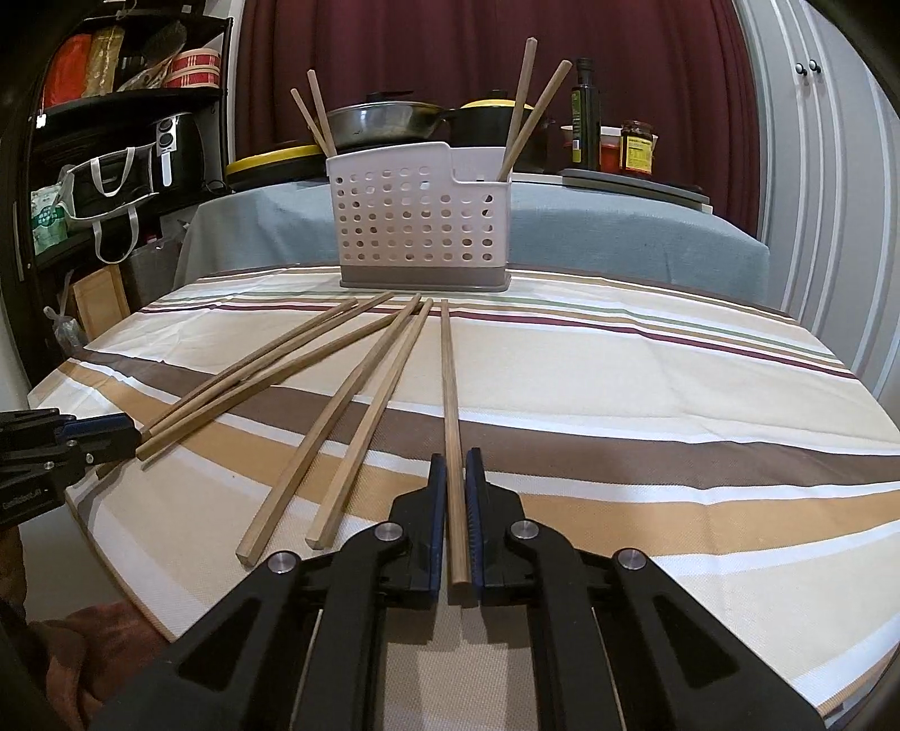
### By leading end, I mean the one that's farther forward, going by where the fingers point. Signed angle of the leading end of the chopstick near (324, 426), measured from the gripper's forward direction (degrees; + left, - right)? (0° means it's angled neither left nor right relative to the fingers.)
-10

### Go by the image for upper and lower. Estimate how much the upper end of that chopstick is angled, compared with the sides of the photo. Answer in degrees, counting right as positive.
34

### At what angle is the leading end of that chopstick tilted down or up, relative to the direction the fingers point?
17° up

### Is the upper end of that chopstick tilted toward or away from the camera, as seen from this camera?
Away

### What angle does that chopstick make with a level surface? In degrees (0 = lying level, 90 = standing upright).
1°

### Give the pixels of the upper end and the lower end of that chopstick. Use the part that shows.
(420, 295) and (240, 562)

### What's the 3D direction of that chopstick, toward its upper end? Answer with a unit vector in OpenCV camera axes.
(0.17, -0.49, 0.86)

